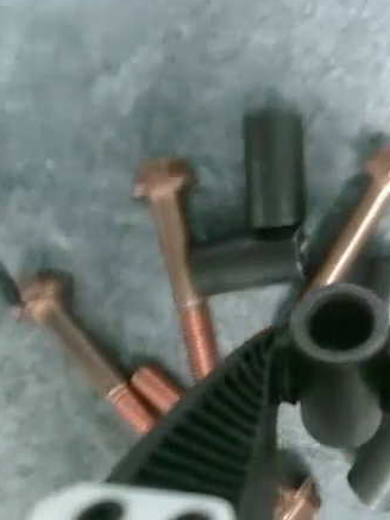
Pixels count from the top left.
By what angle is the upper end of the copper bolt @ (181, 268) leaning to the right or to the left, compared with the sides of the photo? To the left by 15°.
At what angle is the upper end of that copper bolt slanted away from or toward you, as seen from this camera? Toward me by 6°.
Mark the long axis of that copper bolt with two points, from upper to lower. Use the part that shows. (152, 159) and (209, 376)
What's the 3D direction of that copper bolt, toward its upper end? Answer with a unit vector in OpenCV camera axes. [-0.24, -0.97, -0.09]
